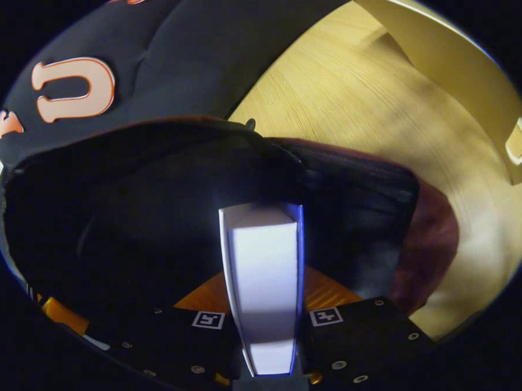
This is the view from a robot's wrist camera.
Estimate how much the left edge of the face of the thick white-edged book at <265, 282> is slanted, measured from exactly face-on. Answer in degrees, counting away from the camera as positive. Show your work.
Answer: Normal (right, down, forward): x=0.08, y=0.00, z=-1.00
Result: -7
